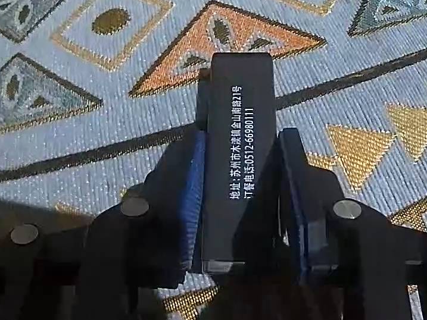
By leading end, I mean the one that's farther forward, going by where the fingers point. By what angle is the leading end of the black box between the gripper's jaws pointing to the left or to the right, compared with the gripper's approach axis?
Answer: 1 degree right
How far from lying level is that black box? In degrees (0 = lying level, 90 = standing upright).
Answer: 3 degrees
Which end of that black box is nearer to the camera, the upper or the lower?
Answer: lower
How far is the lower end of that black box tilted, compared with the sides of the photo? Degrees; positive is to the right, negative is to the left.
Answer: 0
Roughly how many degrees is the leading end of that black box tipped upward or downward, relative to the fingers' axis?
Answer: 34 degrees up
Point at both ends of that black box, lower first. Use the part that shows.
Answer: [240, 274] and [241, 52]
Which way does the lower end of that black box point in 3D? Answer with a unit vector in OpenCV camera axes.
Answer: x=-0.04, y=0.92, z=-0.38
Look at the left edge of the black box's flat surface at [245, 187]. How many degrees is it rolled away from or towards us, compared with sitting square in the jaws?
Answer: 0 degrees
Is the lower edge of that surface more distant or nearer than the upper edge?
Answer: nearer
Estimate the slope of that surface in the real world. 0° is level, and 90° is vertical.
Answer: 3 degrees
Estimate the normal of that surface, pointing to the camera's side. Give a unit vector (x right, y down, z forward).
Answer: x=-0.05, y=-0.37, z=-0.93
